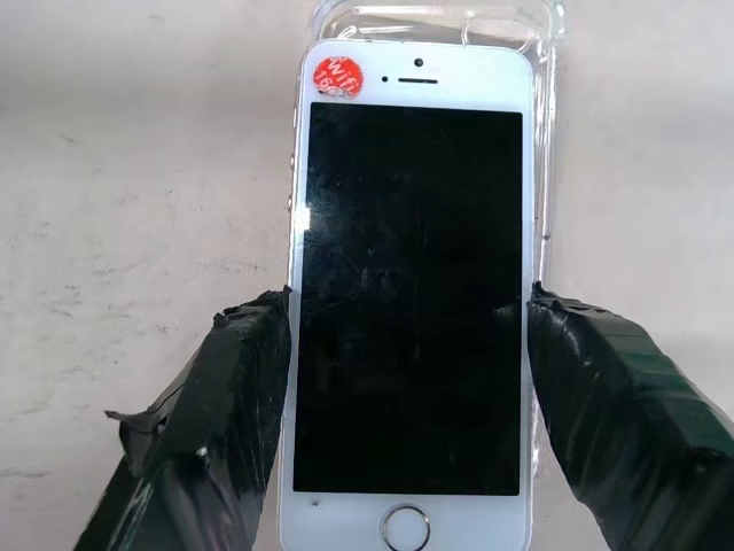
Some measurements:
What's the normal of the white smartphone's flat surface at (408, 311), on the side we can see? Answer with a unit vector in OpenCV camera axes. (0.00, -0.09, -1.00)
